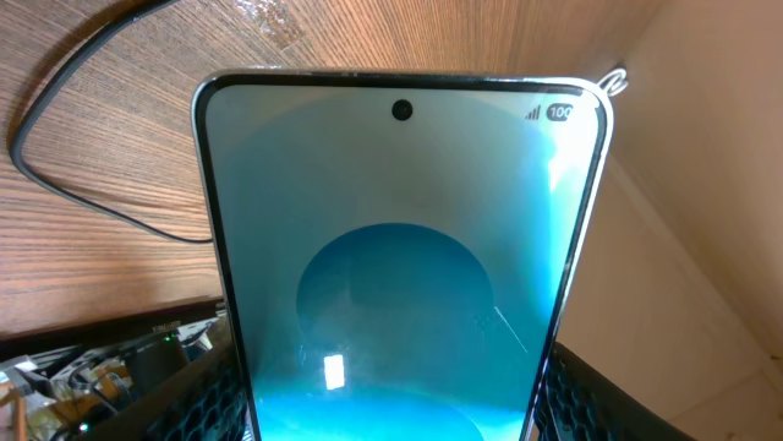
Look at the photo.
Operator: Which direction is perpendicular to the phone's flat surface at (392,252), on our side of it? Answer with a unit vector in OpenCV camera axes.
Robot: (0.01, 0.42, -0.91)
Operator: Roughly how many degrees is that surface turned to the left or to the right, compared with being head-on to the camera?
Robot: right by 1 degree
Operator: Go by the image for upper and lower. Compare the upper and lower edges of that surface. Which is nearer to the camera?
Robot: upper
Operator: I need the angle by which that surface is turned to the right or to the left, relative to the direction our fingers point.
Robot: right by 1 degree
